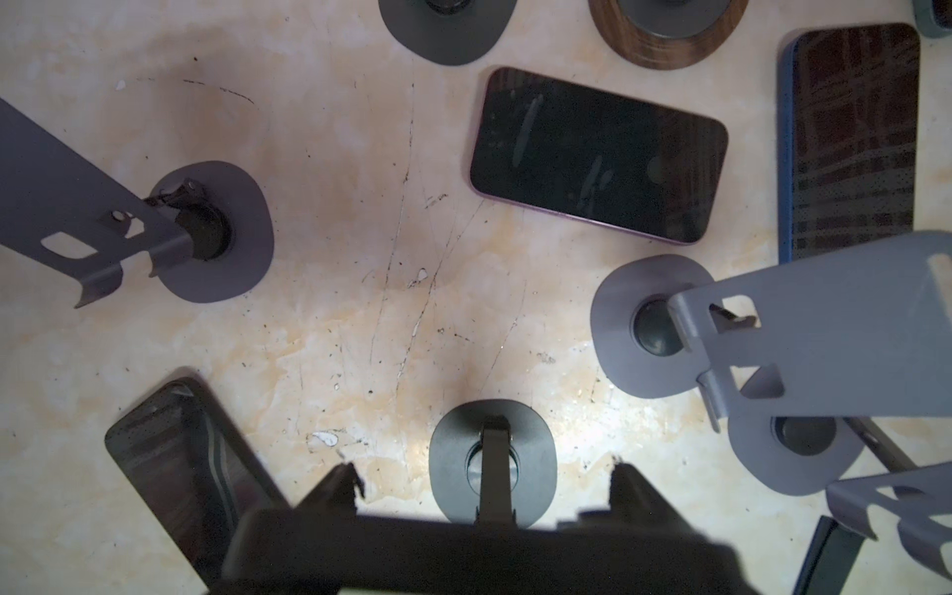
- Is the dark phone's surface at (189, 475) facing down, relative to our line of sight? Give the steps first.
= Normal (right, down, forward): [-0.04, 0.07, -1.00]
Result: yes
